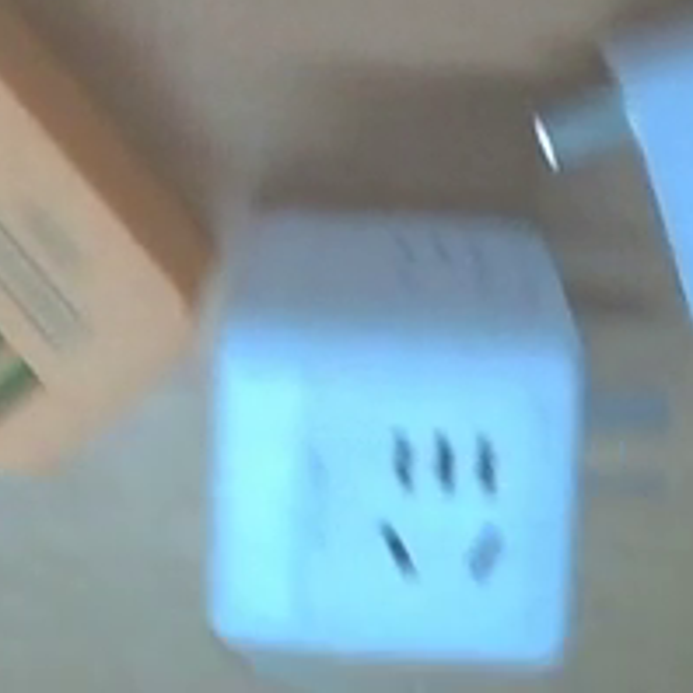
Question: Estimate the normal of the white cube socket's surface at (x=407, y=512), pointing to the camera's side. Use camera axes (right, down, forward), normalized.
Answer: [0.01, 0.36, -0.93]

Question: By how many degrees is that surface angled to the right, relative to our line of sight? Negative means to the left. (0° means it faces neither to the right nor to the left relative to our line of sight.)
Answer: 3

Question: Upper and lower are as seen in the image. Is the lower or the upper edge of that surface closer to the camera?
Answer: the upper edge

